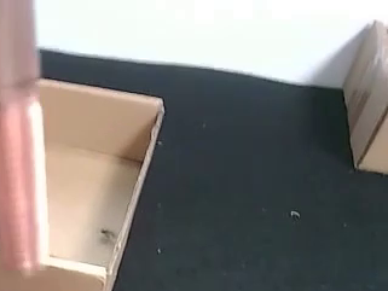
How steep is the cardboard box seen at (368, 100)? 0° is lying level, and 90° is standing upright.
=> 16°.
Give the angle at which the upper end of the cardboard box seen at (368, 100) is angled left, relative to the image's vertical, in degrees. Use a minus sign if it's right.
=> 0
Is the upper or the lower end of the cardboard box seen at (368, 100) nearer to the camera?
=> Lower.
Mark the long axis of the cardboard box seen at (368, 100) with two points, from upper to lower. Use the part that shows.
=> (368, 23) and (368, 173)
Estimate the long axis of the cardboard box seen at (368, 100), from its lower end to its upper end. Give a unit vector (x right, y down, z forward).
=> [0.11, -0.73, 0.67]
